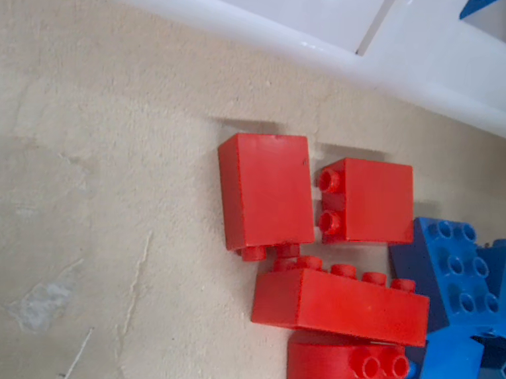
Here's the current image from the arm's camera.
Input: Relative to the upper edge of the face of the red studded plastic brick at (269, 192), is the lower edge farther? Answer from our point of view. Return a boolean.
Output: False
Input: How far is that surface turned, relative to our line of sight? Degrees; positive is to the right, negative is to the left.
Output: 32
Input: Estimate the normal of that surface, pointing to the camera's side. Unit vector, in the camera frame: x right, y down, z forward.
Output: [0.49, -0.21, -0.85]
